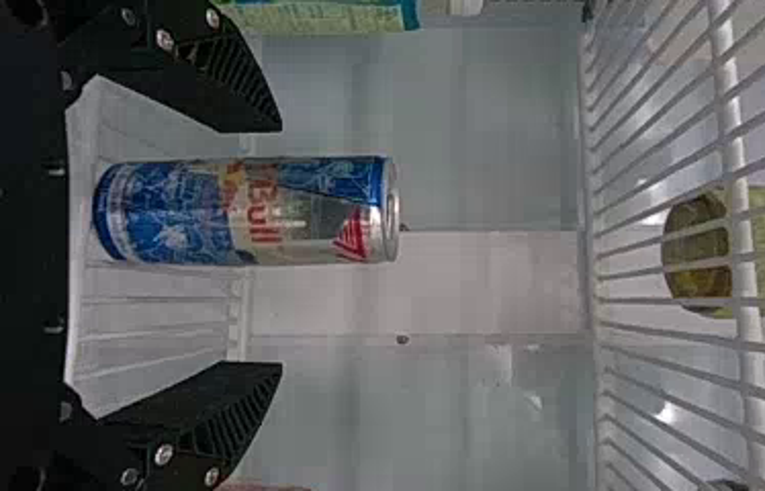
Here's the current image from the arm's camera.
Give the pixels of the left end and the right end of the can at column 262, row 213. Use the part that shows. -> column 94, row 217 and column 396, row 210
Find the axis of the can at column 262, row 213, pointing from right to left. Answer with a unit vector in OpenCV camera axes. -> (-0.99, 0.02, 0.11)
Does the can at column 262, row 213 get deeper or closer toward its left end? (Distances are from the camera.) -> deeper
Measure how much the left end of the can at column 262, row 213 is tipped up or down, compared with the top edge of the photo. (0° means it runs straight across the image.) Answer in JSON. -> {"direction": "down", "degrees": 1}
